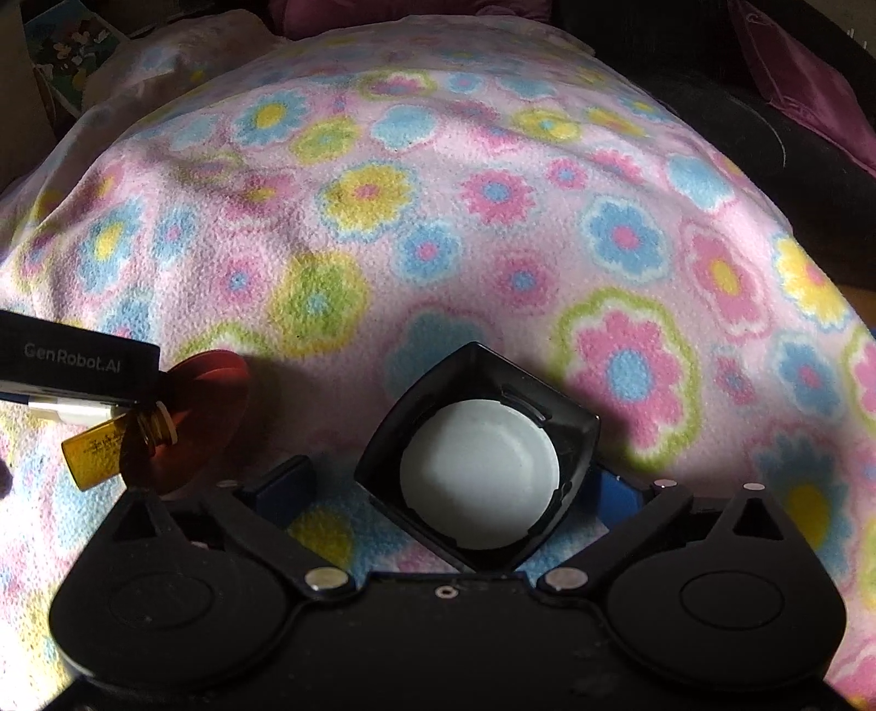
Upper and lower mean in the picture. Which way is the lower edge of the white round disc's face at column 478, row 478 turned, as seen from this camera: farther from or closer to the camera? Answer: closer
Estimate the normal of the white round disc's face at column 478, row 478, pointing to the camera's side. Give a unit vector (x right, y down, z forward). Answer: (-0.13, -0.54, -0.83)
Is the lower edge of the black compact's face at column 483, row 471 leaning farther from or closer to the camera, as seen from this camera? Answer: closer
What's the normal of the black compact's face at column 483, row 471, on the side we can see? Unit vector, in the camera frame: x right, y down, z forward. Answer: (-0.12, -0.55, -0.83)
